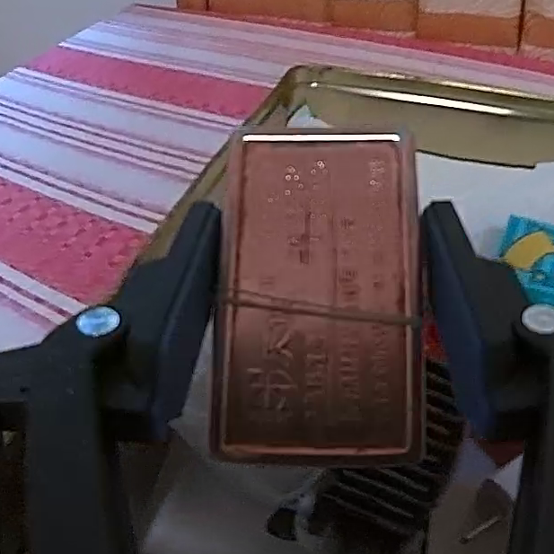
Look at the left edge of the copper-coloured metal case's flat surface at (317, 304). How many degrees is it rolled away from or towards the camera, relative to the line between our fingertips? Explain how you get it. Normal (right, down, forward): (-0.09, -0.21, -0.97)
Line between the fingertips: (1.00, 0.02, -0.06)
Result: away by 2 deg
